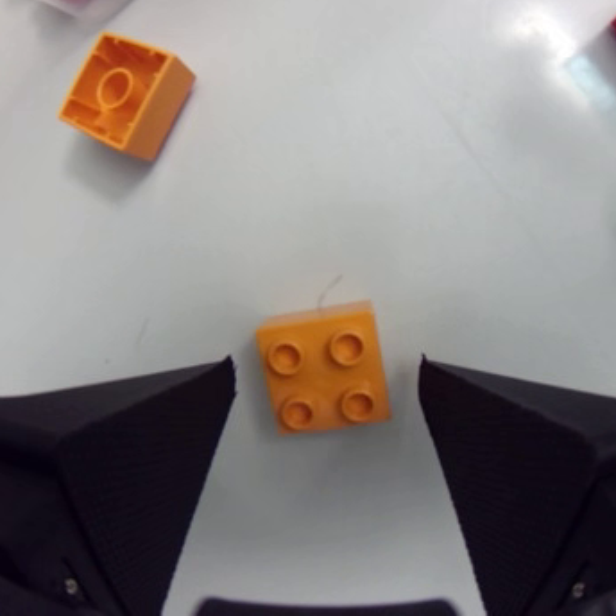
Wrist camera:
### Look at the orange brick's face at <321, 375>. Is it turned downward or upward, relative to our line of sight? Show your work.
Normal (right, down, forward): (-0.10, 0.18, -0.98)
Result: downward

